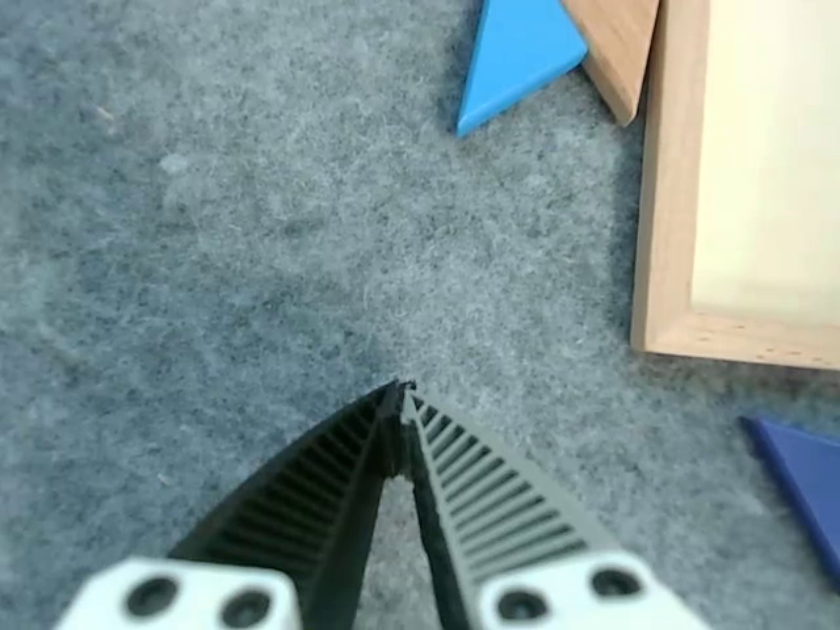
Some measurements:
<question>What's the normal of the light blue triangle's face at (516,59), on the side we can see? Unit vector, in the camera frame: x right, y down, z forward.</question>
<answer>x=0.03, y=-0.01, z=-1.00</answer>
